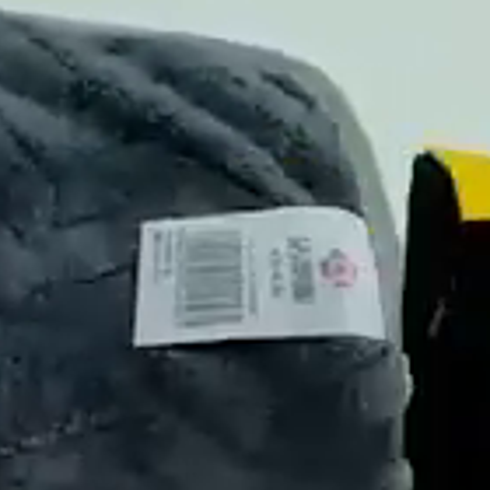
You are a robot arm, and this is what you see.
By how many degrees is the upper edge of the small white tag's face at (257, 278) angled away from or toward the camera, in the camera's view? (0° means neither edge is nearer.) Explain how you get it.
Normal (right, down, forward): [0.19, -0.55, -0.81]
Result: 32 degrees away
